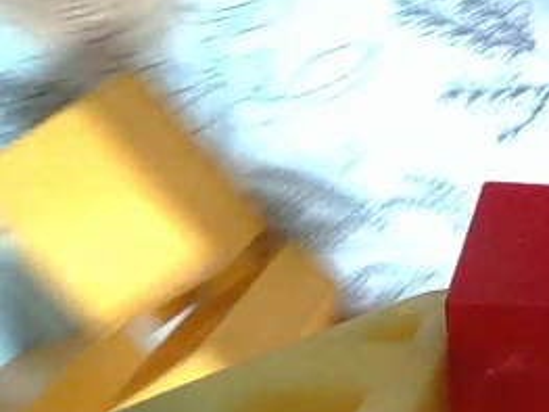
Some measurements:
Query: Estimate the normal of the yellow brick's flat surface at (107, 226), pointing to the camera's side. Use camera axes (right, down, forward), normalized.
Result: (-0.44, 0.51, -0.74)
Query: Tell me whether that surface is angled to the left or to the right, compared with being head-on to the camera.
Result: left
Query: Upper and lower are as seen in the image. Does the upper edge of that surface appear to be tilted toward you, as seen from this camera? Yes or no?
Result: yes
